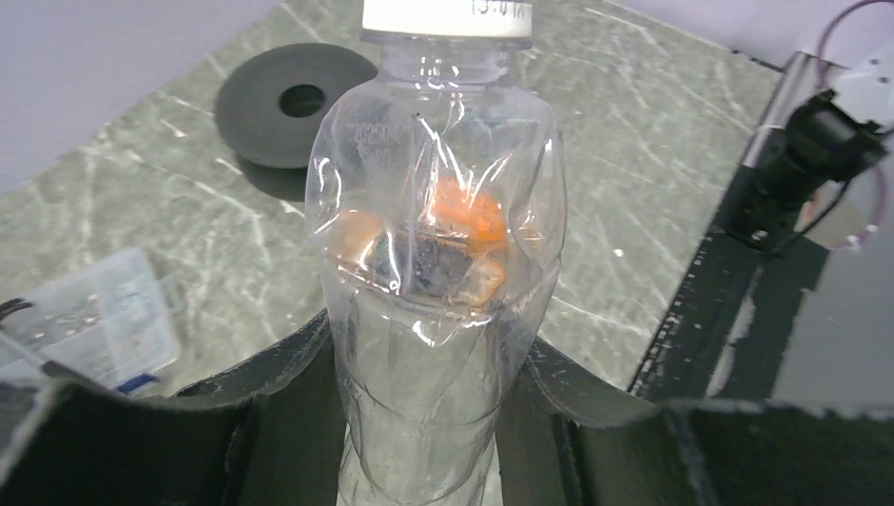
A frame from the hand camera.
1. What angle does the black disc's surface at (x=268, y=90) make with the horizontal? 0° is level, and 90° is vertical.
1 degree
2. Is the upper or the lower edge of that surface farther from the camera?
the upper edge
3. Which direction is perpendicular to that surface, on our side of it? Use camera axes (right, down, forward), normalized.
(0.04, -0.48, -0.88)
